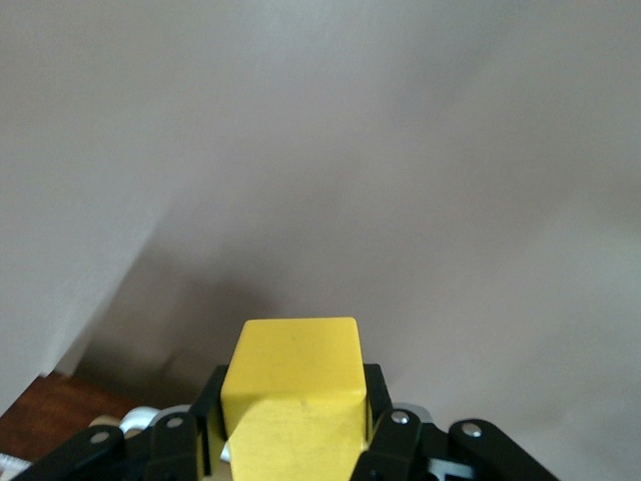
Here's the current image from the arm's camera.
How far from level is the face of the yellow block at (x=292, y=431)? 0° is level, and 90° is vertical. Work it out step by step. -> Normal (right, down, forward): [-0.03, 0.34, -0.94]
Up: [0.09, 0.36, -0.93]
Result: 7 degrees
